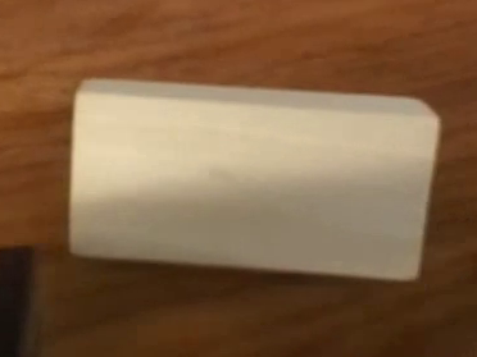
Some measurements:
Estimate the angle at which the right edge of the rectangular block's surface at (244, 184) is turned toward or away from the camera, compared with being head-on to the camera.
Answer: 1° away from the camera
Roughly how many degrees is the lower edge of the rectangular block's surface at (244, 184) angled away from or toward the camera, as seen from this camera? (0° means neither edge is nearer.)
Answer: 13° away from the camera
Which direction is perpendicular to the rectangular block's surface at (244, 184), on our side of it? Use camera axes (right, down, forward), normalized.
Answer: [0.01, 0.22, -0.98]
